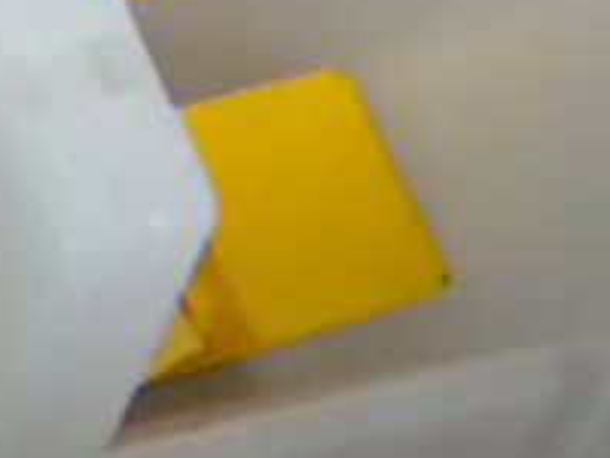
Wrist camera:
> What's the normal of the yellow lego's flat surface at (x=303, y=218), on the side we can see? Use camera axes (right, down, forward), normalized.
(0.75, -0.33, -0.58)
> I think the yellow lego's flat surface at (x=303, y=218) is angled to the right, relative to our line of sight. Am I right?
Yes
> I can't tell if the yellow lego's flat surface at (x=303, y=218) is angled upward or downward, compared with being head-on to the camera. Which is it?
Upward
